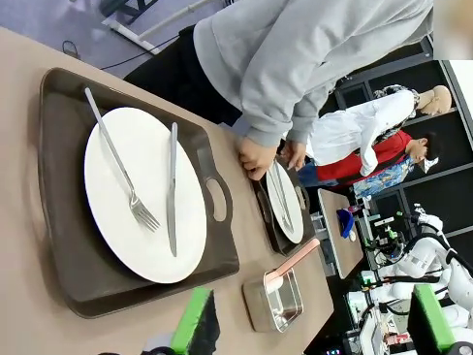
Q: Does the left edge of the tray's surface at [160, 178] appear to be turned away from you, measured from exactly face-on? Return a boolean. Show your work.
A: Normal (right, down, forward): (0.82, -0.31, -0.49)
Result: false
